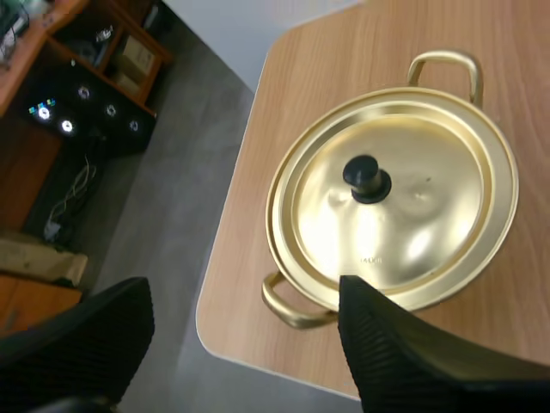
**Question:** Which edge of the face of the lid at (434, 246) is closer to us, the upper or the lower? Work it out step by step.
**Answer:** Normal (right, down, forward): x=-0.55, y=-0.39, z=-0.74
Result: Lower

